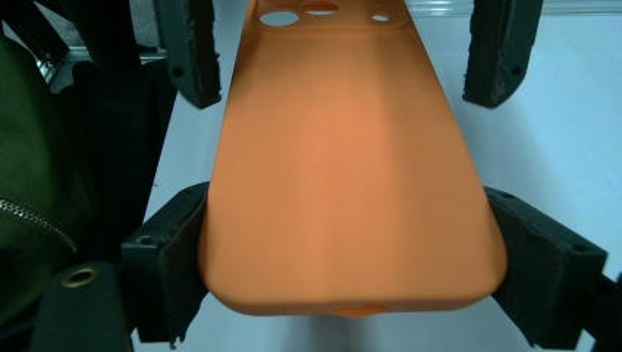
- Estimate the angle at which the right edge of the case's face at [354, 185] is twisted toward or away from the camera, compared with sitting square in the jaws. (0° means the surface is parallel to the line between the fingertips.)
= 0°
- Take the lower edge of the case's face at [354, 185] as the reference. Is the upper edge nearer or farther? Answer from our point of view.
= farther
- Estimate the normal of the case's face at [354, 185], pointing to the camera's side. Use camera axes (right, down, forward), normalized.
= (0.02, -0.59, -0.80)
